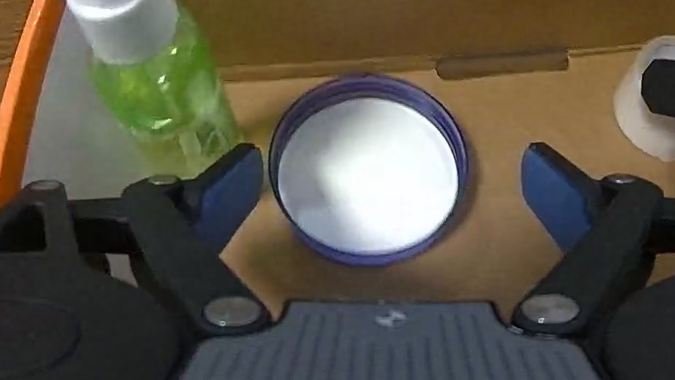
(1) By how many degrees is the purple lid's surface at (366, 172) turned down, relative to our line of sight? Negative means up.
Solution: -21
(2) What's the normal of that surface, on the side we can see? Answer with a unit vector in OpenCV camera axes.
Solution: x=-0.03, y=-0.32, z=-0.95
